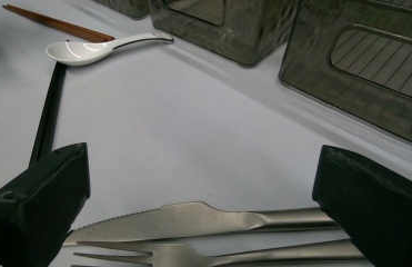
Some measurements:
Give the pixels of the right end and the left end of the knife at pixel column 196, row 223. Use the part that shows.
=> column 335, row 215 and column 65, row 230
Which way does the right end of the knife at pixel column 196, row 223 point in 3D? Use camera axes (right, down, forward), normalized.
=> (1.00, -0.08, 0.04)
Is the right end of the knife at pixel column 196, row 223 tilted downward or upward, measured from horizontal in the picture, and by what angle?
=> 3 degrees upward
